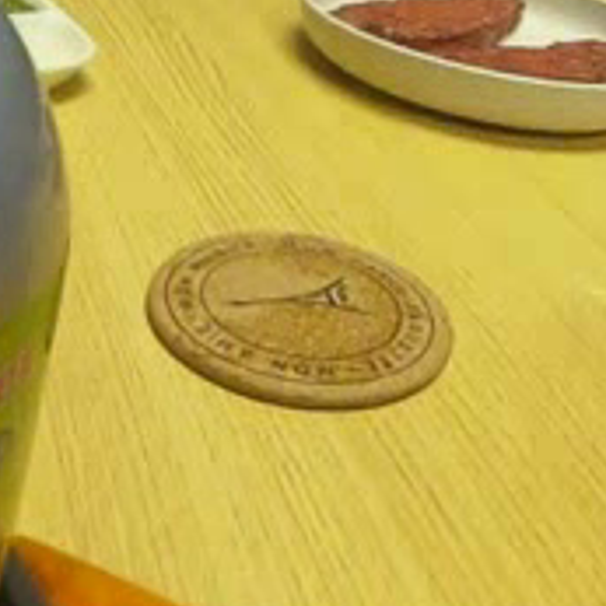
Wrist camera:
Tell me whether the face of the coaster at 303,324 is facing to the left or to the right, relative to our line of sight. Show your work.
Normal (right, down, forward): (0.17, -0.80, -0.58)
Result: Right
